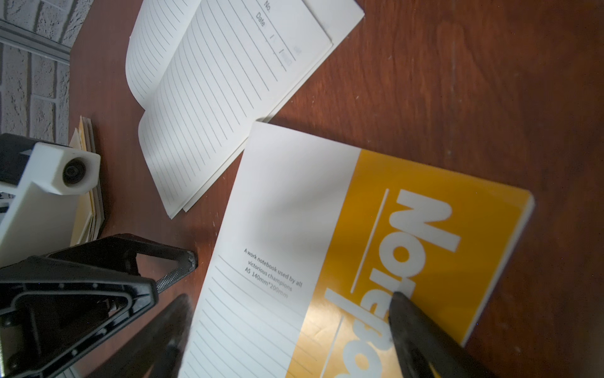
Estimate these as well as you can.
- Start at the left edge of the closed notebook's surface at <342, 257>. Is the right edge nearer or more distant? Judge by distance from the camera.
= nearer
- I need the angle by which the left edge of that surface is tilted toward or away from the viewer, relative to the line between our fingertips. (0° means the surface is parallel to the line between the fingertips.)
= away by 34 deg
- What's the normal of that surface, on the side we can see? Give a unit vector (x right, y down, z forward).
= [-0.53, -0.01, -0.85]
